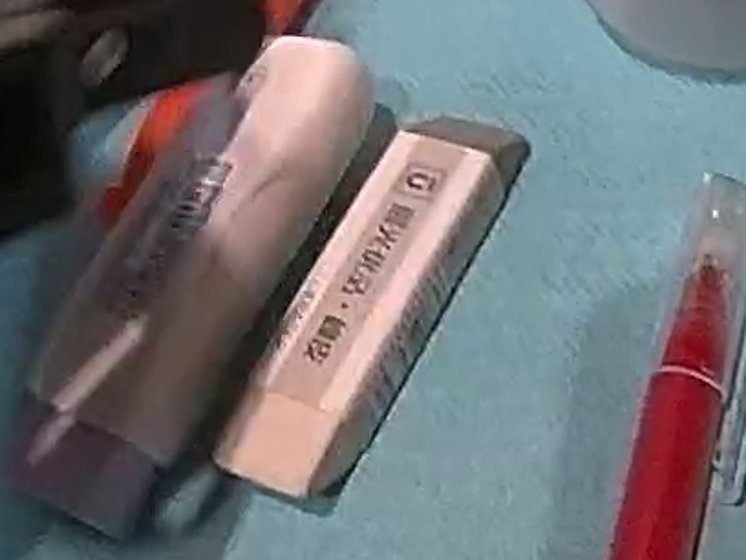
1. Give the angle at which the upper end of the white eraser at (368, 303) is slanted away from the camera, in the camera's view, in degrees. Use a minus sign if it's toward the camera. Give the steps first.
Ends: upper (477, 110); lower (265, 498)
Axis, lower to upper (right, down, forward): x=0.45, y=-0.80, z=0.39
Result: 23
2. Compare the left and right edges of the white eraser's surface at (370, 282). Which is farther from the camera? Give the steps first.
Normal (right, down, forward): x=-0.20, y=-0.53, z=-0.83
Result: Left.
